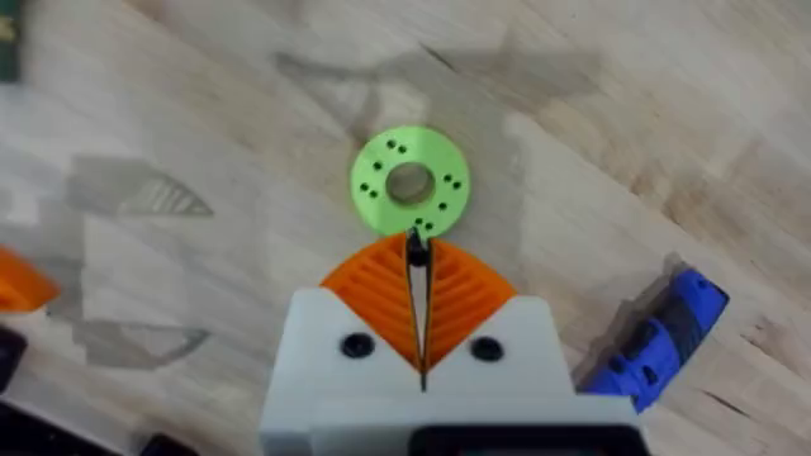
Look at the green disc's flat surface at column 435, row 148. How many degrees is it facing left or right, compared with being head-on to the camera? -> 5 degrees right
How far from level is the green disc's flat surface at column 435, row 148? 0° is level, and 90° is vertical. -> 0 degrees
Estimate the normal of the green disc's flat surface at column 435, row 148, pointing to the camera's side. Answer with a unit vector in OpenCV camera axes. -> (0.02, 0.29, -0.96)
